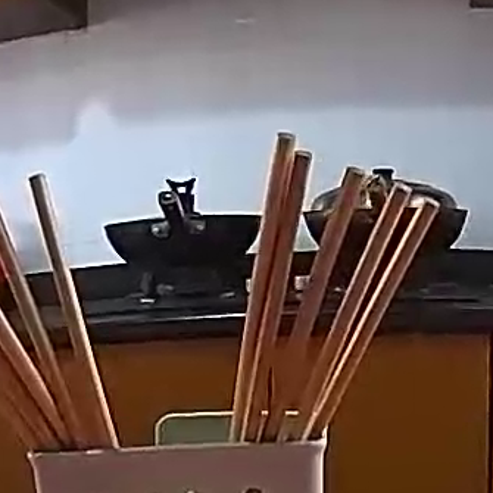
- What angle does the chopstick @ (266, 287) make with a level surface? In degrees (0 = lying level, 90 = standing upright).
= 64°
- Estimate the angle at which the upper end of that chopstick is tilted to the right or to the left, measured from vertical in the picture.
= To the right by 11°
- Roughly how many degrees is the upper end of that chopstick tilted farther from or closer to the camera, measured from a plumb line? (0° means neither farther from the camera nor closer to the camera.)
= Closer to the camera by 24°
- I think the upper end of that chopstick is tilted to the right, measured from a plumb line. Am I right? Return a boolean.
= True
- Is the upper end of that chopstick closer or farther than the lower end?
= Closer
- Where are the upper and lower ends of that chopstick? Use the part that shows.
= (297, 135) and (237, 441)
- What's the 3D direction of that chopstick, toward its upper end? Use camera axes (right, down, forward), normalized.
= (0.15, -0.91, -0.39)
